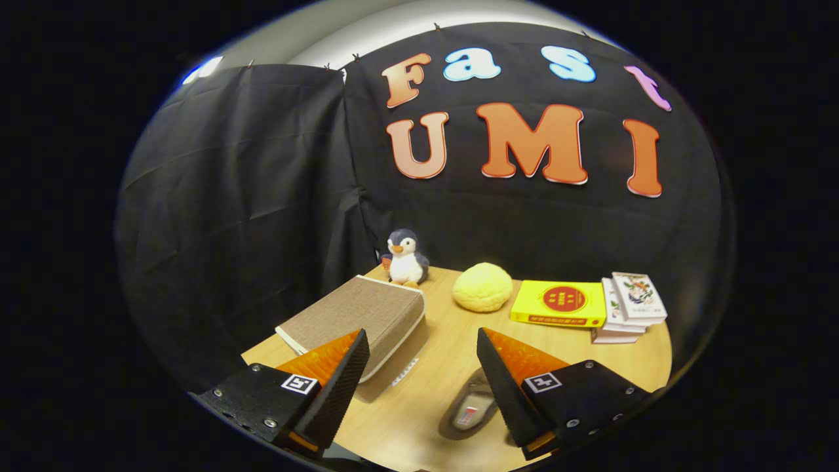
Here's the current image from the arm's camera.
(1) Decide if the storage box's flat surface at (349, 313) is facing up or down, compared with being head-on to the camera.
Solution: Up
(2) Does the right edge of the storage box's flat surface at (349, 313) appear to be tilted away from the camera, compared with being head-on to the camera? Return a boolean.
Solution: False
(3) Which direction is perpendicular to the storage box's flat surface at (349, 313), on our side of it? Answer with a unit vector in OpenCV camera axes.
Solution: x=-0.10, y=-0.93, z=-0.35
